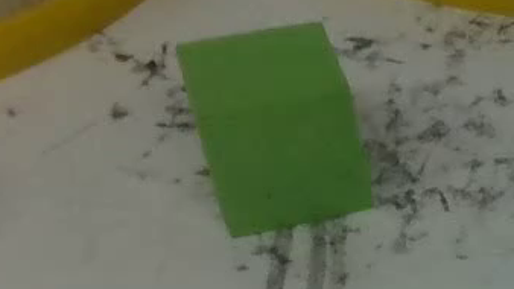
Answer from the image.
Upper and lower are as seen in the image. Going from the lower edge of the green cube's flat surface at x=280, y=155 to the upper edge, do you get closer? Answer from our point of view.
yes

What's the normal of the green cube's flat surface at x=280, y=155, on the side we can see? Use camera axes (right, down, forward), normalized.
(0.09, 0.51, -0.85)

